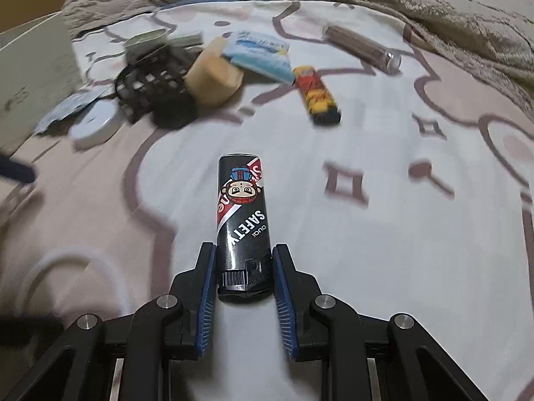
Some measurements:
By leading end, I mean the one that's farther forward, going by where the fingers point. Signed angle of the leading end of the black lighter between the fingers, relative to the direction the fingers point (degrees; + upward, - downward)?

36

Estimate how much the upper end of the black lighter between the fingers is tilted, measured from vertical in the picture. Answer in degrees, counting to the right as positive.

-3

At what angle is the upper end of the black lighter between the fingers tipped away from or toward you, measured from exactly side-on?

32° away

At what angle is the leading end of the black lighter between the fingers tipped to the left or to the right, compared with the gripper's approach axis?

4° left

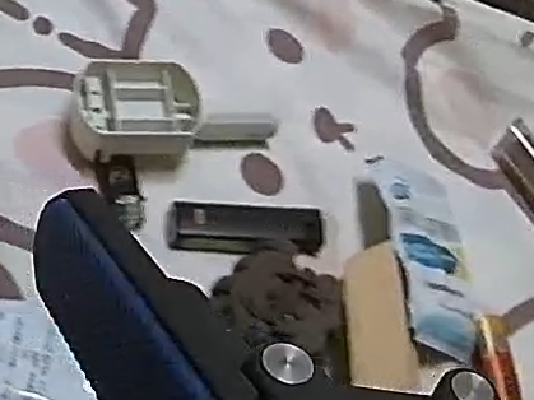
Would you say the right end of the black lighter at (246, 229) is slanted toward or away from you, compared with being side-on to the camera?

Away

